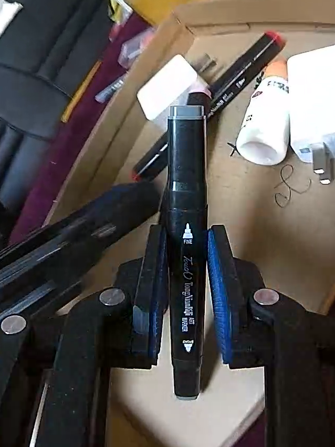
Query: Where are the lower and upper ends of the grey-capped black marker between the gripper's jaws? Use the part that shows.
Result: (187, 400) and (187, 97)
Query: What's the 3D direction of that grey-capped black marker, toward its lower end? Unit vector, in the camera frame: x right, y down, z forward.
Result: x=0.00, y=0.99, z=0.15
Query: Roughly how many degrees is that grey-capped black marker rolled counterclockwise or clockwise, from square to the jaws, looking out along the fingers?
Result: 0 degrees.
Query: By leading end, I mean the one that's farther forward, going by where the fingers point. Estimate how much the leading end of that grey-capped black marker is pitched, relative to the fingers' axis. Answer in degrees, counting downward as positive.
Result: -71
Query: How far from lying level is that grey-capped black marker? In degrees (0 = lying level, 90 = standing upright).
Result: 21 degrees.
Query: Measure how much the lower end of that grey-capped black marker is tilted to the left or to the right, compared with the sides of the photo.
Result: 0 degrees.
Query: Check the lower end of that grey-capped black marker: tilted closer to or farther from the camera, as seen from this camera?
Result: Farther.
